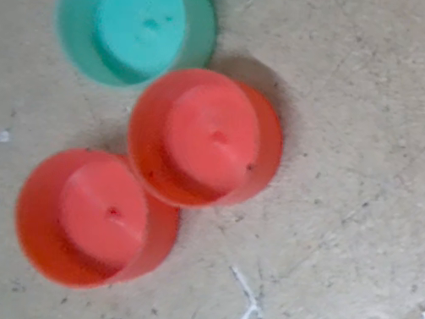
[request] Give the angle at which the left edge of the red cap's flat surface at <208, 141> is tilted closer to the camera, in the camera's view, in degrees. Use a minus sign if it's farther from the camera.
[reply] -39
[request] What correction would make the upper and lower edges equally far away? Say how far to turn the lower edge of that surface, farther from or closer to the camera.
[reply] Turn it 4 degrees farther from the camera.
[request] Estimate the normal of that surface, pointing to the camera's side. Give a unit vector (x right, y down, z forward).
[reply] (-0.62, -0.03, -0.78)
